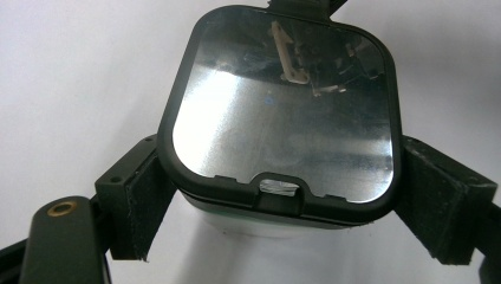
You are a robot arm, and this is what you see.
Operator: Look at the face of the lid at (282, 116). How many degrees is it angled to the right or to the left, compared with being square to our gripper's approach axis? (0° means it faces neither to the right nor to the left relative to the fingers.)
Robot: Right by 7°
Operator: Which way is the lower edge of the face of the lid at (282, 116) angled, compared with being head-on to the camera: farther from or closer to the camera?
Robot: Closer
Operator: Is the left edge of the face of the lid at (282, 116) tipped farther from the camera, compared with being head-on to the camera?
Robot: Nope
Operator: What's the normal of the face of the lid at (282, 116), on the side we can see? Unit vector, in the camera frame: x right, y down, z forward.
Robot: (0.09, -0.36, -0.93)
